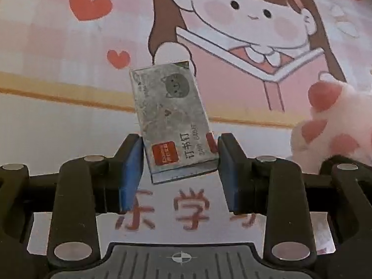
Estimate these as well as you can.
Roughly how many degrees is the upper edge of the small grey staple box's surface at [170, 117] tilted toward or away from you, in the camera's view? 33 degrees away from me
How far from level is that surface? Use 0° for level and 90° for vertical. 23 degrees
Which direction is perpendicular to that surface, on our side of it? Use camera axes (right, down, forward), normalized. [0.02, -0.49, -0.87]
